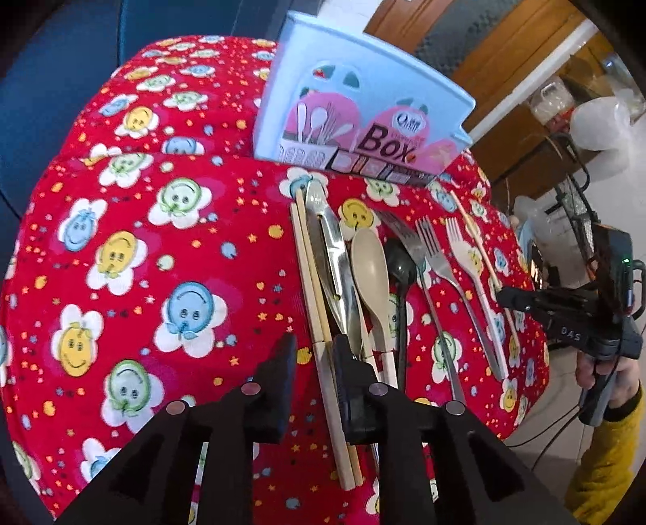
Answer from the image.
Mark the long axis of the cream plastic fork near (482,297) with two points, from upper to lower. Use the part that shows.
(446,219) and (506,378)
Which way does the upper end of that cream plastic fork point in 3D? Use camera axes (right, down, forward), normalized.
[-0.32, -0.89, 0.33]
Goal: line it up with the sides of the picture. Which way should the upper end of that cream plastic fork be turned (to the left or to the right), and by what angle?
Turn it 21° to the right.
